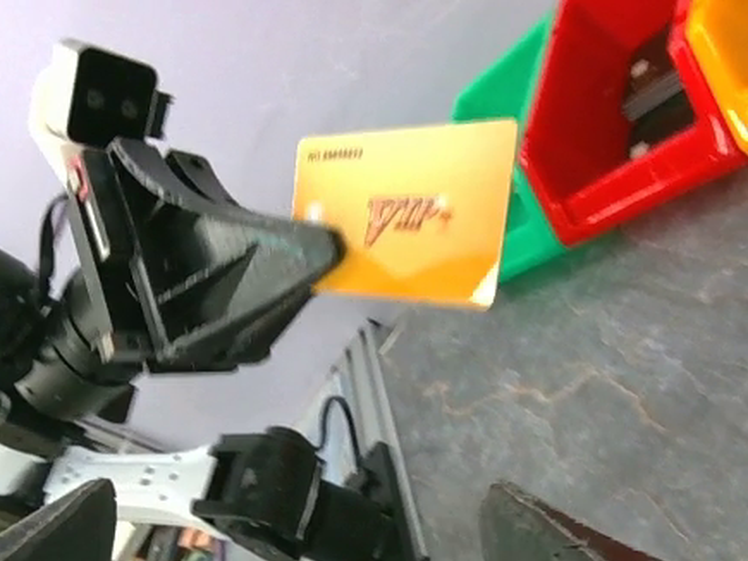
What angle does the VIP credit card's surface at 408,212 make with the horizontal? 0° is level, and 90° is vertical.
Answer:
39 deg
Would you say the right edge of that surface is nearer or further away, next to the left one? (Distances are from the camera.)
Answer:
nearer
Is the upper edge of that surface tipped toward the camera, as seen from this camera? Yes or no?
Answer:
no
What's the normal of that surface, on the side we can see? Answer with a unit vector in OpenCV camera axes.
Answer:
x=-0.53, y=-0.14, z=-0.84
